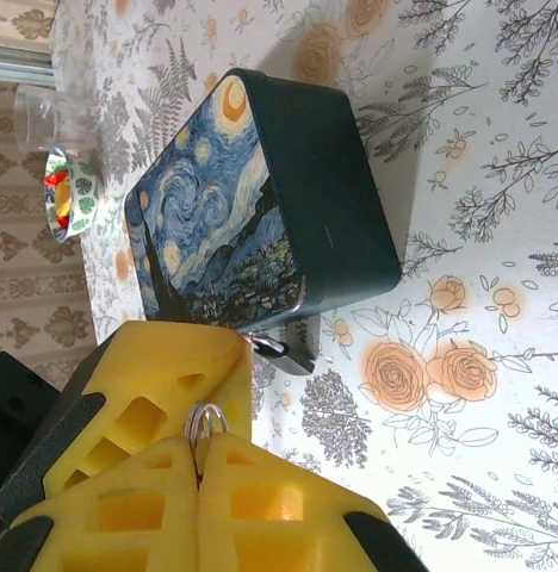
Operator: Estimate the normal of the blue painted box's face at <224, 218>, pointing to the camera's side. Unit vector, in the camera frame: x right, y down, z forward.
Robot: x=-0.75, y=0.11, z=-0.66
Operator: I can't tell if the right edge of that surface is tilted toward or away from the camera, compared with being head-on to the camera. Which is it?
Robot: toward the camera
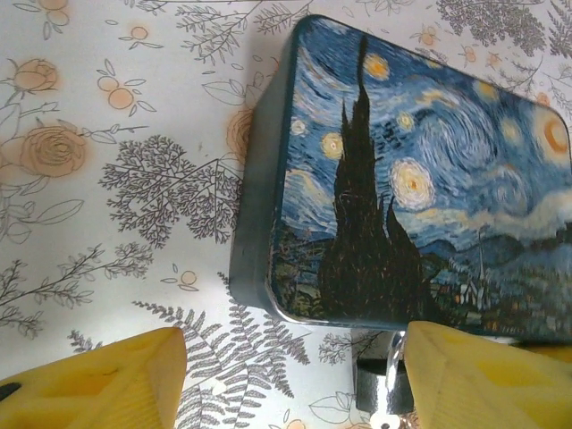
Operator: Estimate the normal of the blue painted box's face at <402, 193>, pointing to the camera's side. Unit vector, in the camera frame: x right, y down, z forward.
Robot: x=0.36, y=-0.19, z=-0.91
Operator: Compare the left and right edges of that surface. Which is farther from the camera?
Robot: the right edge
